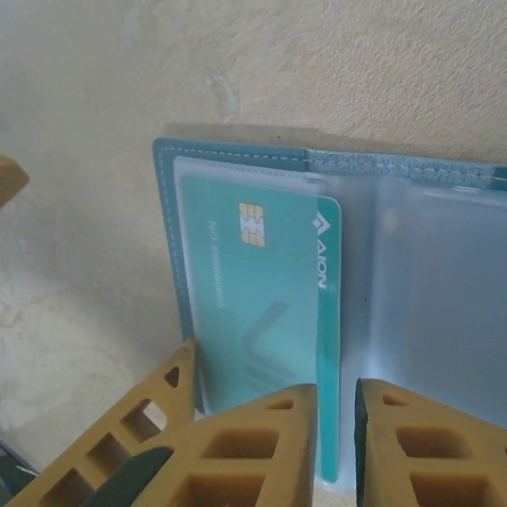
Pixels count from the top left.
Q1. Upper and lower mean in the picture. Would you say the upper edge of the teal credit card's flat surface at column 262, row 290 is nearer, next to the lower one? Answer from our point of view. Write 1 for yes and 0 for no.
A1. 1

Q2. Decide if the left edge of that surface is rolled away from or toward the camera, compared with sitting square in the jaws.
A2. away from the camera

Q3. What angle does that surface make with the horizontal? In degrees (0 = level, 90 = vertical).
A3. 1°

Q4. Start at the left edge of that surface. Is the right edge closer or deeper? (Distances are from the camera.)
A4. closer

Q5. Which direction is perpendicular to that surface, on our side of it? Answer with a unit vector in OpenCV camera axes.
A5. (-0.68, 0.27, -0.68)

